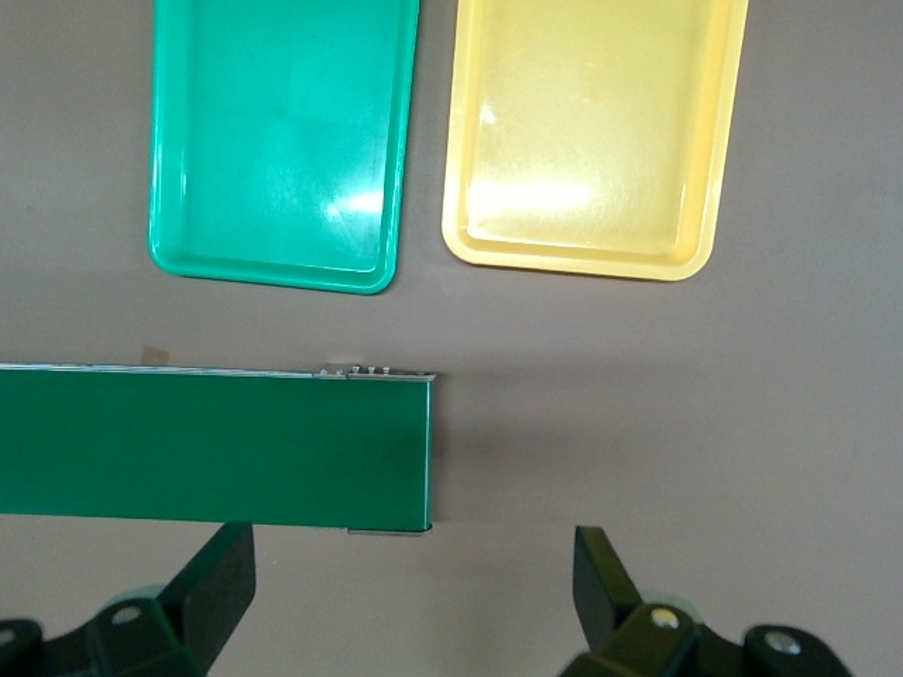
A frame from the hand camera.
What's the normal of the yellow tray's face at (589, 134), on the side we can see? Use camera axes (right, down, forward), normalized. [-0.04, 0.13, -0.99]
